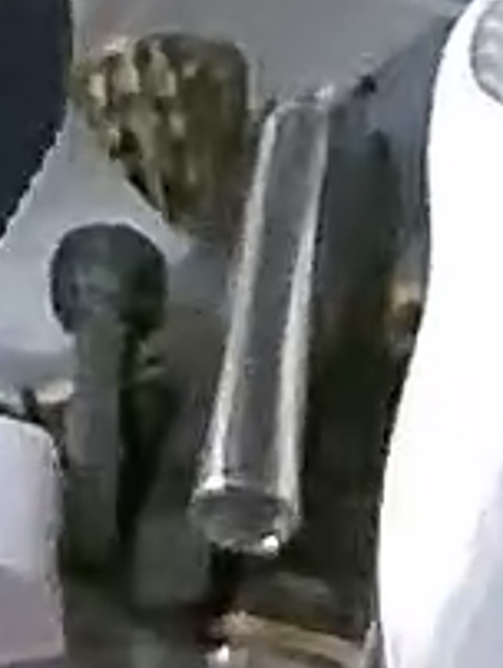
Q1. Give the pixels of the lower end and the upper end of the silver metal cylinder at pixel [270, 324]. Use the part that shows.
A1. [241, 558] and [304, 89]

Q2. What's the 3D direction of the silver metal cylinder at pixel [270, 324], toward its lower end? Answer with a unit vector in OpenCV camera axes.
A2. [-0.11, 0.66, -0.75]

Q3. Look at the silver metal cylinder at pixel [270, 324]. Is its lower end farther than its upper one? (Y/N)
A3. N

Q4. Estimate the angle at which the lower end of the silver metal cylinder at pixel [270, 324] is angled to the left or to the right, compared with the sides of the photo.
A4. to the left by 8 deg

